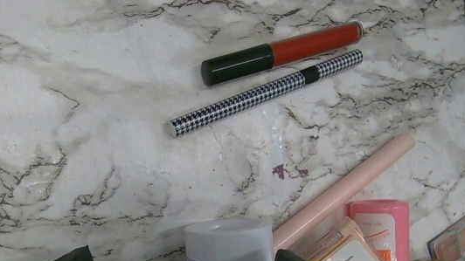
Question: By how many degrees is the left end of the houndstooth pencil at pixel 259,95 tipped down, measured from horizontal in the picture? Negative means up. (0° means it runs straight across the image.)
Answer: 22

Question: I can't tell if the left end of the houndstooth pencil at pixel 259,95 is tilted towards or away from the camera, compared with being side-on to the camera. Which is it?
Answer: Towards

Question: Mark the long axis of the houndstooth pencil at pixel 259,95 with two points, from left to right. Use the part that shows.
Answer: 170,131 and 362,54

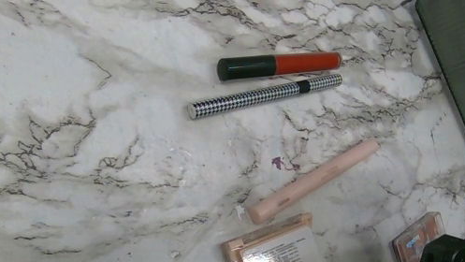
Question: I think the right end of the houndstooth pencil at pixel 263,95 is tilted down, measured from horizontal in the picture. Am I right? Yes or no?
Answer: No

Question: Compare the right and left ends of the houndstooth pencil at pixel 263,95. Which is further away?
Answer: Right

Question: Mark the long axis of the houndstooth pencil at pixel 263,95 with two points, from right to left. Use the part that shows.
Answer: 342,79 and 188,112

